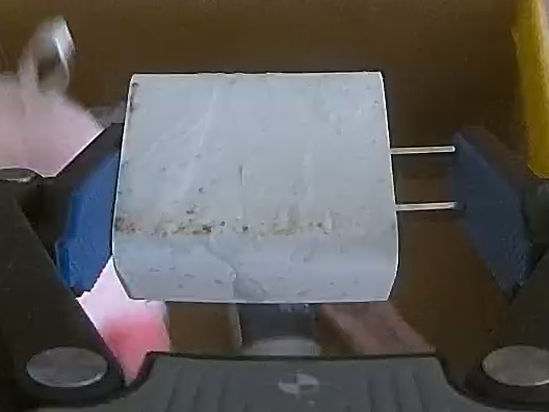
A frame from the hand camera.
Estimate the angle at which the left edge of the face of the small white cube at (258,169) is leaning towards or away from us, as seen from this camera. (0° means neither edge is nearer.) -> away by 4 degrees
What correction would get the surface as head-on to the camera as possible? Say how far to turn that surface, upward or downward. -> turn it down by 32 degrees
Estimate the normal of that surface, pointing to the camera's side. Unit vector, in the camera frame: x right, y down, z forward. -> (-0.04, -0.48, -0.87)
